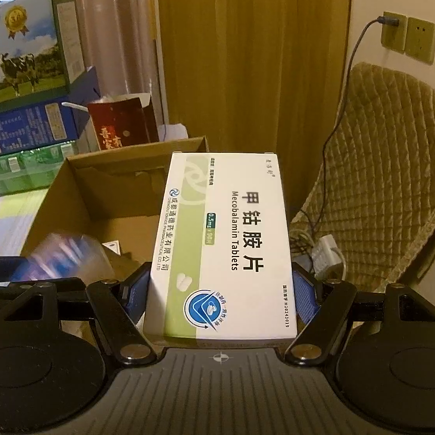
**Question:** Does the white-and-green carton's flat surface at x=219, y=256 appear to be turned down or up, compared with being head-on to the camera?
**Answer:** Up.

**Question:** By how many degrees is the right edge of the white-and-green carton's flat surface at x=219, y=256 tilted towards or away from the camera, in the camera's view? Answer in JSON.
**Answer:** {"direction": "towards", "degrees": 1}

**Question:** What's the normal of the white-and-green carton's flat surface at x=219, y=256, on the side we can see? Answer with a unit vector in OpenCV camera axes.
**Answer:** x=-0.01, y=-0.58, z=-0.81

